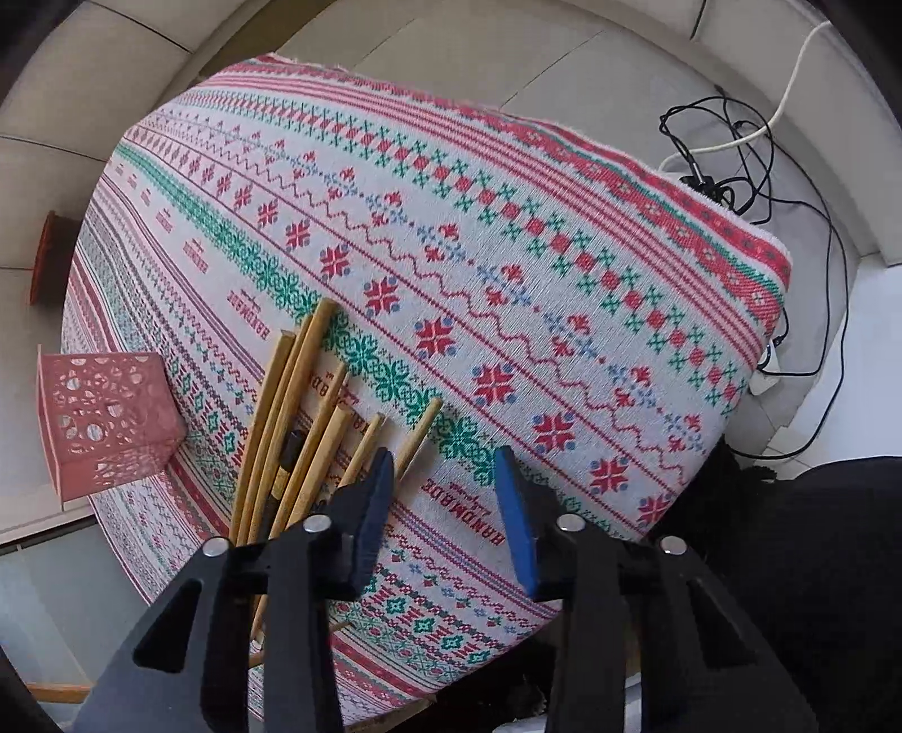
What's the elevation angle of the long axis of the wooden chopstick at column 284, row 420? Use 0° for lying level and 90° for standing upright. 0°
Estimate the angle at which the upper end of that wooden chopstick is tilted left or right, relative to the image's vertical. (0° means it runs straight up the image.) right by 18°
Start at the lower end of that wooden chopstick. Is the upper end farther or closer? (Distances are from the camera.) closer
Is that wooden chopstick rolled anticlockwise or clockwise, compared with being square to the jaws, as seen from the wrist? clockwise
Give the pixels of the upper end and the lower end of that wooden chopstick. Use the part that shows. column 330, row 299 and column 250, row 543
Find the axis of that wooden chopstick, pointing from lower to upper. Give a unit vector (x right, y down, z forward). [0.45, -0.88, -0.15]
